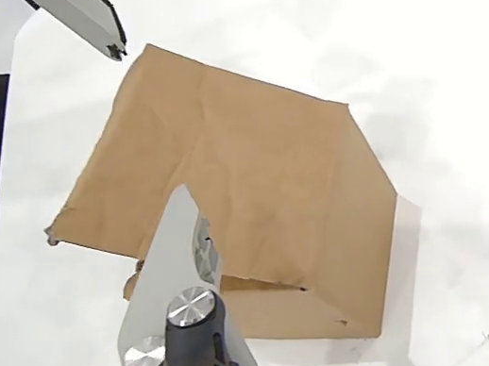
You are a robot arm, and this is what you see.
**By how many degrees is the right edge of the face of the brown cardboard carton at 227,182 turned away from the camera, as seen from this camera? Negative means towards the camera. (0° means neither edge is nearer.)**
-2

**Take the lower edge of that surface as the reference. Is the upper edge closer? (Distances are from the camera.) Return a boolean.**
False

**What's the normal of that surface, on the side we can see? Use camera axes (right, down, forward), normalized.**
x=-0.01, y=-0.43, z=-0.90

